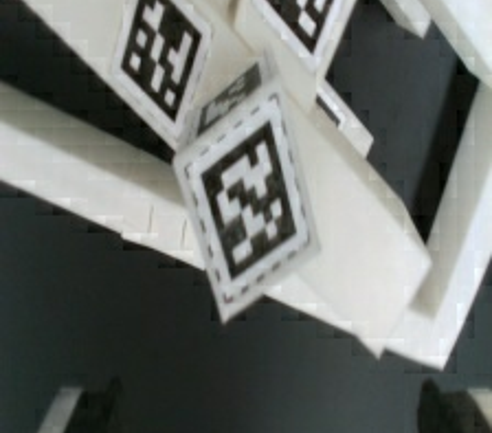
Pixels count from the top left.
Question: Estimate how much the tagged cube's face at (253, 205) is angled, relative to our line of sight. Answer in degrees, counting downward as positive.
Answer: 23

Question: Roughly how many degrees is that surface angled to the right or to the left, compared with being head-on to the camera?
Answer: 2 degrees to the right

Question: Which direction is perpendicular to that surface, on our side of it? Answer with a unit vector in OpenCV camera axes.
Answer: (0.01, 0.40, -0.91)

